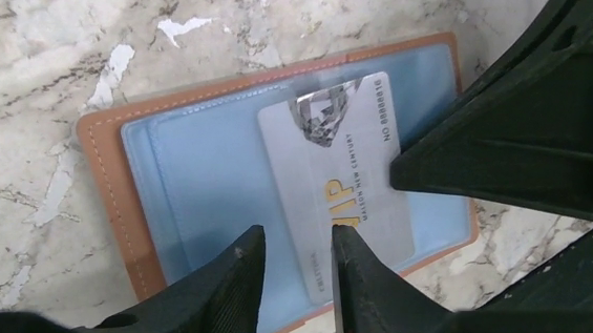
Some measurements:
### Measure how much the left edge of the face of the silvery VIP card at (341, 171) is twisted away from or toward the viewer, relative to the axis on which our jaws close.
25 deg toward the viewer

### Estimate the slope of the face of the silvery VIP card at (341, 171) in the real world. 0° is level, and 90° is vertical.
6 deg

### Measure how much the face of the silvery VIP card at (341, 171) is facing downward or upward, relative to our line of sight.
15 deg downward

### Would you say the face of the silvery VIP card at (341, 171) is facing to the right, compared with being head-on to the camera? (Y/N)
Y

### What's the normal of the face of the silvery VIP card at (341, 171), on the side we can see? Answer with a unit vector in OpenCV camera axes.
x=0.38, y=0.21, z=-0.90

